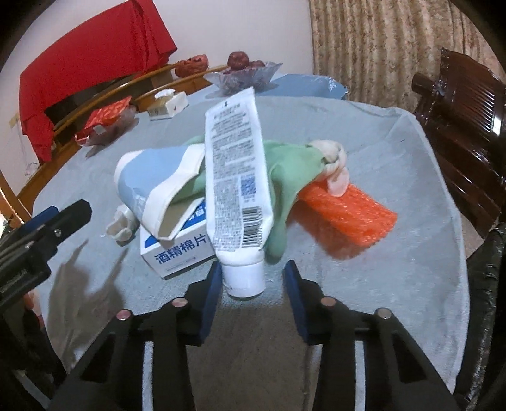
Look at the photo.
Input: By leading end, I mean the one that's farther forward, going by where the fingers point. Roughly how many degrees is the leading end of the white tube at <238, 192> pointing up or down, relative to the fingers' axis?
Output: 74° up
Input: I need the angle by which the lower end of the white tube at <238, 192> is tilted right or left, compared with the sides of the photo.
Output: 4° right
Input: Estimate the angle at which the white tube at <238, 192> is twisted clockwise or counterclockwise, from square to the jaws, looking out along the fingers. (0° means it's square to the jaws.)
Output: 5° counterclockwise
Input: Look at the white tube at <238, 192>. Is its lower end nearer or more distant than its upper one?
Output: nearer
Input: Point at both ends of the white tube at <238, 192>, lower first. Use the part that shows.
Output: <247, 297> and <231, 87>
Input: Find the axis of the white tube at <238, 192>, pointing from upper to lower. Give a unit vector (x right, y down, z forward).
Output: [0.08, 0.99, -0.08]
